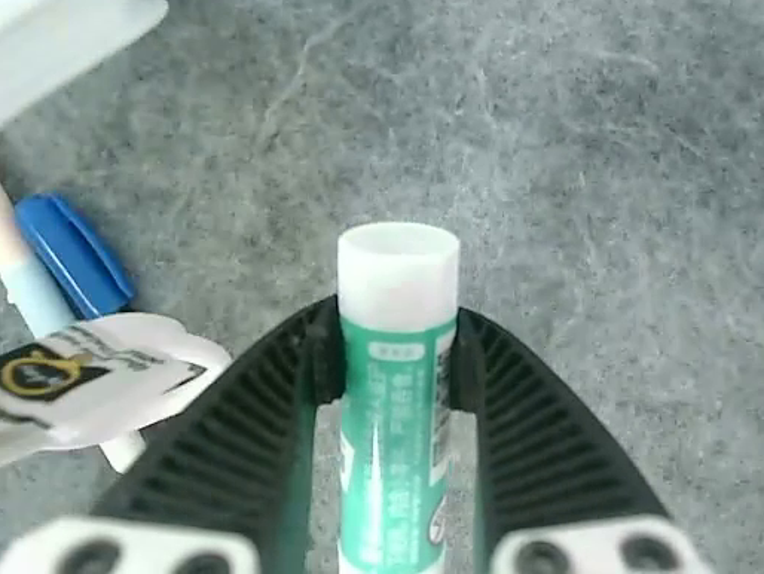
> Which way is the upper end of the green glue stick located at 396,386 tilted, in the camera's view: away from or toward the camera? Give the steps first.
Ends: upper 399,223; lower 393,573
Axis, lower to upper (right, down, forward): x=0.01, y=-0.96, z=-0.29
Result: Toward.
